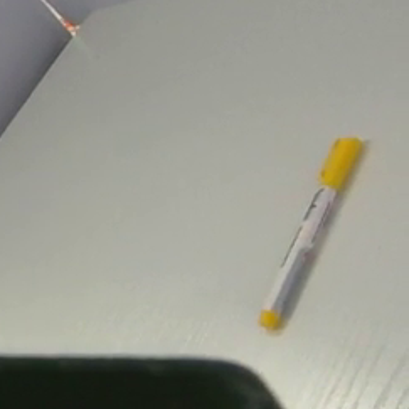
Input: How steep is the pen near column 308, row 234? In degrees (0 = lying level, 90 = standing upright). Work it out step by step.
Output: Ends: lower column 265, row 328; upper column 352, row 137
Axis, upper to lower (right, down, forward): [-0.38, 0.79, -0.48]
Up: [-0.50, -0.61, -0.62]
Result: 0 degrees
